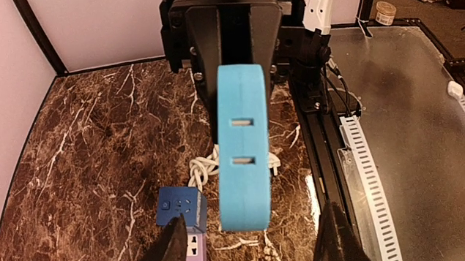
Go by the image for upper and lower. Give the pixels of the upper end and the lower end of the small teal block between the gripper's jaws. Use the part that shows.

(243, 64) and (243, 230)

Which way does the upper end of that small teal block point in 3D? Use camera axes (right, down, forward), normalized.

(0.01, -0.98, 0.18)

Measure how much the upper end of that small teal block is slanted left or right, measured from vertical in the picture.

0 degrees

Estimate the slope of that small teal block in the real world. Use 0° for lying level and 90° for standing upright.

23 degrees

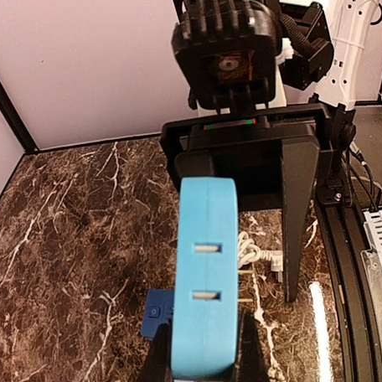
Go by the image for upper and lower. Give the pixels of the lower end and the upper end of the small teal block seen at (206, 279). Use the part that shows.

(198, 380) and (211, 178)

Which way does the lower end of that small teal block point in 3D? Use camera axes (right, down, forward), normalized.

(-0.06, 0.92, -0.39)

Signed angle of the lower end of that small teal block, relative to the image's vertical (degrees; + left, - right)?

4

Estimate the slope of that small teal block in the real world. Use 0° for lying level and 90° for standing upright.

17 degrees

